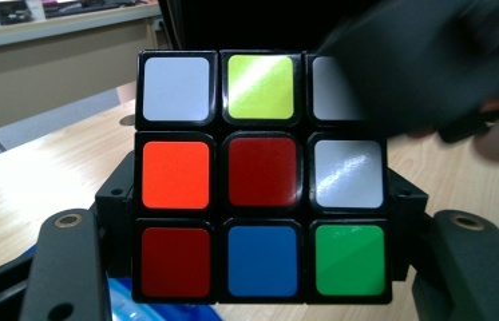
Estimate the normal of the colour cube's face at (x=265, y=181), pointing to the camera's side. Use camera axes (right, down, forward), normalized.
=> x=0.06, y=-0.07, z=-1.00
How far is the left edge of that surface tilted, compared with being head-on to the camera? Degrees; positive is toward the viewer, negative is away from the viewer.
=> 7
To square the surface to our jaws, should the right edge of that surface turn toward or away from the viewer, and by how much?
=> turn it 3 deg away from the viewer
